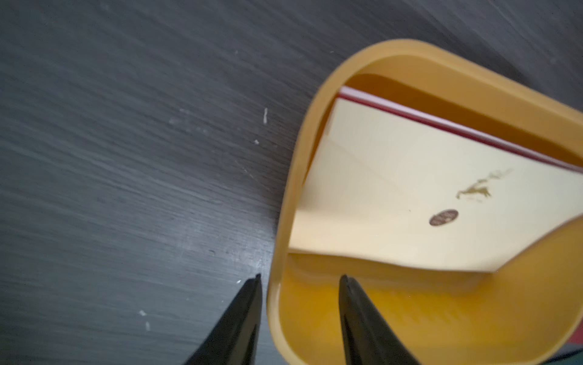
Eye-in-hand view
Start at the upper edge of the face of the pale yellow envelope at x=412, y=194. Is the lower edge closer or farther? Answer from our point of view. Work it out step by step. Normal (right, down, forward): [0.13, 0.49, -0.86]
Result: farther
